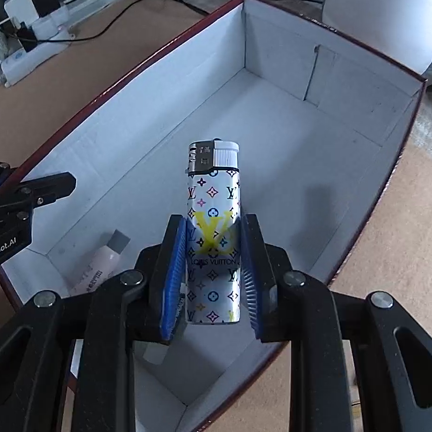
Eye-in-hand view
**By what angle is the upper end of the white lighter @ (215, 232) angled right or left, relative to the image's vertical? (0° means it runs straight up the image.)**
1° left

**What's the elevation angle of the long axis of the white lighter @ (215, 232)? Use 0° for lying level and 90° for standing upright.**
12°

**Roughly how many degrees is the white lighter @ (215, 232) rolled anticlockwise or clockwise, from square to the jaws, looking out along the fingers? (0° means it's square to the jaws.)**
1° anticlockwise

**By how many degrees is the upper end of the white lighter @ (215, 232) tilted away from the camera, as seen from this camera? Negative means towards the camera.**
4

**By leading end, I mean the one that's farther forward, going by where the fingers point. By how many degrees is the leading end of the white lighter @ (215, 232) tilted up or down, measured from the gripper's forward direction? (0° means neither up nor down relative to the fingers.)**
55° up

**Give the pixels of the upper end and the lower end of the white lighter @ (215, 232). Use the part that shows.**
(214, 138) and (216, 324)

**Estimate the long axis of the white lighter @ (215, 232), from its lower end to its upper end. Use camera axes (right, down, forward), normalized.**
x=-0.01, y=-0.99, z=0.12

